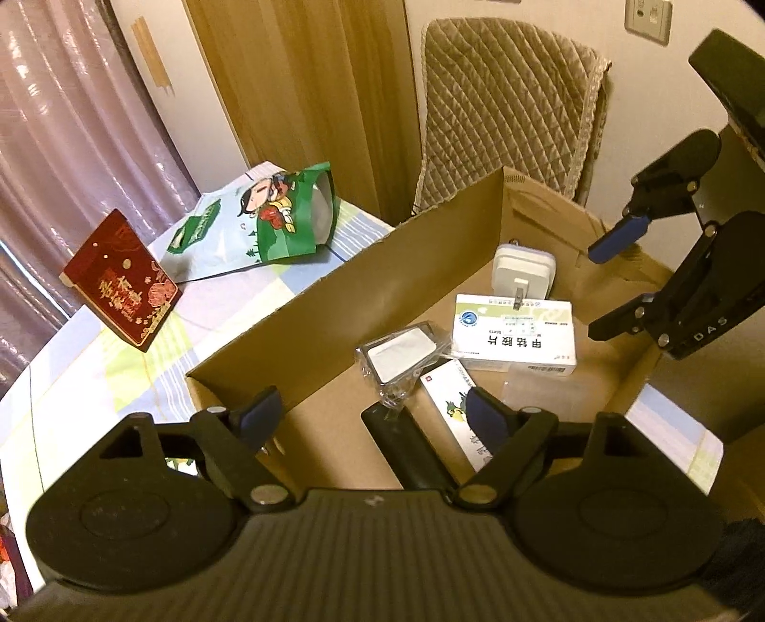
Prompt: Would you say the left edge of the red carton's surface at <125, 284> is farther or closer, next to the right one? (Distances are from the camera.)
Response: Closer

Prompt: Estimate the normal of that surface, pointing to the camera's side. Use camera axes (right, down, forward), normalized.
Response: [0.92, 0.20, -0.33]

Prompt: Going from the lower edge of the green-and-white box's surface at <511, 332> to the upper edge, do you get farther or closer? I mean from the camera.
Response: Farther

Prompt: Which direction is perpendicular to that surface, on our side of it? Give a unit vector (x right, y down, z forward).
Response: [-0.17, -0.56, -0.81]

